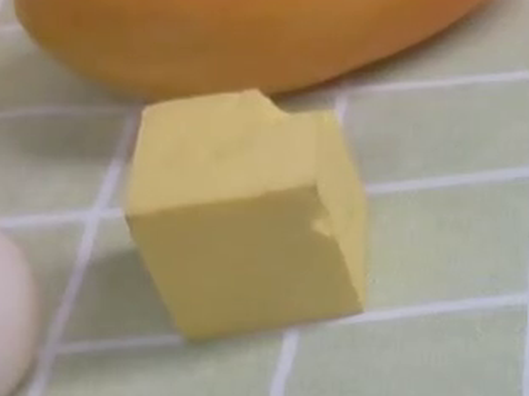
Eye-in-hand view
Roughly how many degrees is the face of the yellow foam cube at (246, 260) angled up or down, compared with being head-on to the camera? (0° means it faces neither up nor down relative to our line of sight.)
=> 40° down
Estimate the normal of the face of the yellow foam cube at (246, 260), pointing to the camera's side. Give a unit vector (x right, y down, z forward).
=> (-0.05, 0.61, -0.79)
